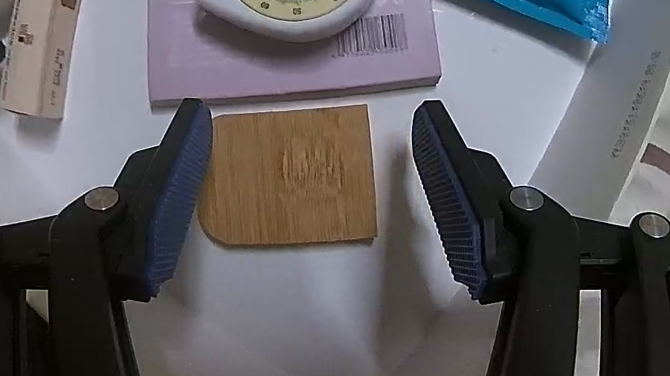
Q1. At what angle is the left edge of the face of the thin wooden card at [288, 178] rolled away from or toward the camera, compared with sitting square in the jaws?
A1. 6 deg away from the camera

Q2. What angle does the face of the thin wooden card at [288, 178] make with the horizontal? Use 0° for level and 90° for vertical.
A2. 3 deg

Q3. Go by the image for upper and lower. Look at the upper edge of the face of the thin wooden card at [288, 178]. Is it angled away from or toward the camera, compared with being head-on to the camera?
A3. toward the camera

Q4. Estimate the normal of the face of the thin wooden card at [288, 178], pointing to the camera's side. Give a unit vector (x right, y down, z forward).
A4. [-0.05, 0.16, -0.98]

